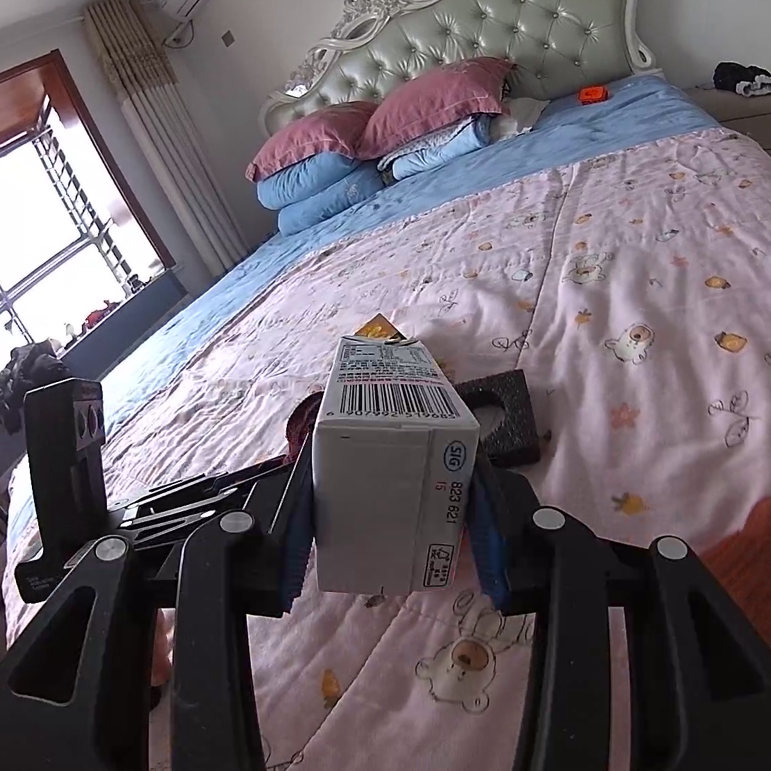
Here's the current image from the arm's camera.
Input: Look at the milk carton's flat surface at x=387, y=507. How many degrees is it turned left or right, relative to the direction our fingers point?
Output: 0 deg.
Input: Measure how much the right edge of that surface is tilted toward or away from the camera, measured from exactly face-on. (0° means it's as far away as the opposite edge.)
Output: 0 deg.
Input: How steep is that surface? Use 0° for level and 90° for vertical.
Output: 75 deg.
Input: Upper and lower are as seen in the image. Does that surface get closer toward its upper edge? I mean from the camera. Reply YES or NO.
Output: YES
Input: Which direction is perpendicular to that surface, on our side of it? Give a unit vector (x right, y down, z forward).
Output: (0.00, 0.27, -0.96)
